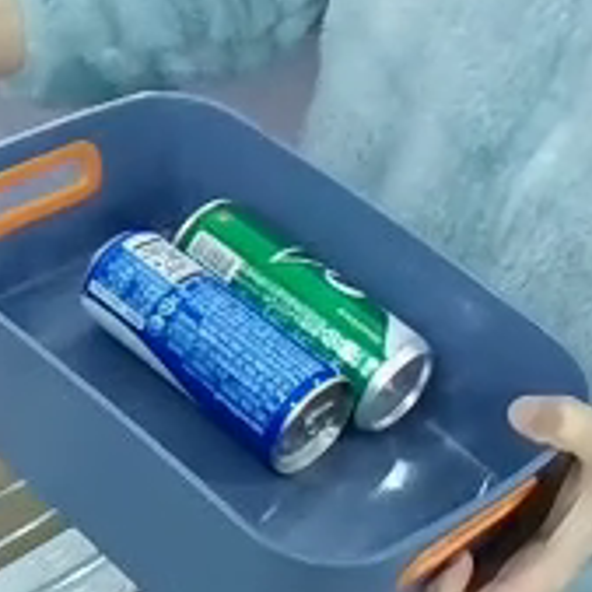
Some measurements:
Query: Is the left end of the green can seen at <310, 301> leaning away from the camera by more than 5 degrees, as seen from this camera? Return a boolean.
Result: True
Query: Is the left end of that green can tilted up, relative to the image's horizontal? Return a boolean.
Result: True
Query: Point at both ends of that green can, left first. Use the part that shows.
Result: <191, 215> and <427, 390>
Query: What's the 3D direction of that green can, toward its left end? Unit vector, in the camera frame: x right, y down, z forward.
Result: (-0.73, -0.54, 0.42)
